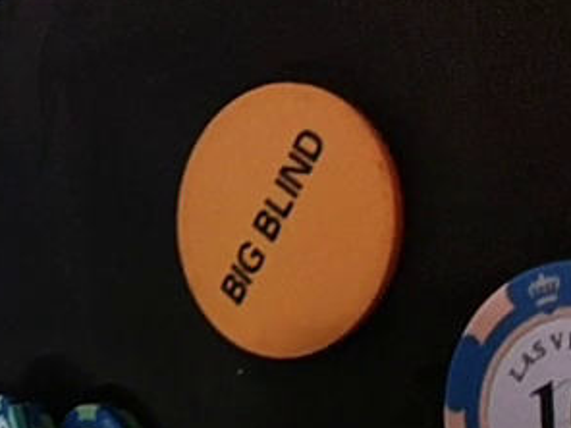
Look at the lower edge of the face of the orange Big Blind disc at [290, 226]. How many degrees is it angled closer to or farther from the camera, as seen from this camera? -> closer by 5°
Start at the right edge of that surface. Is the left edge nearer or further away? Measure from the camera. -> further away
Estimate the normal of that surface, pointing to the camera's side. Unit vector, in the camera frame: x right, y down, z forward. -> x=-0.62, y=-0.08, z=-0.78
